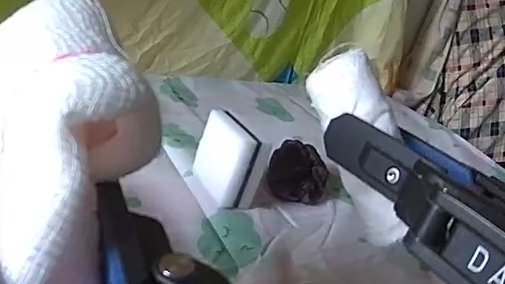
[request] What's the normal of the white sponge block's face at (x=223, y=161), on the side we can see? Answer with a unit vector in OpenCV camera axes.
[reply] (-0.69, 0.07, -0.72)
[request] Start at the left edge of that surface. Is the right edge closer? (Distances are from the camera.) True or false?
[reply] true
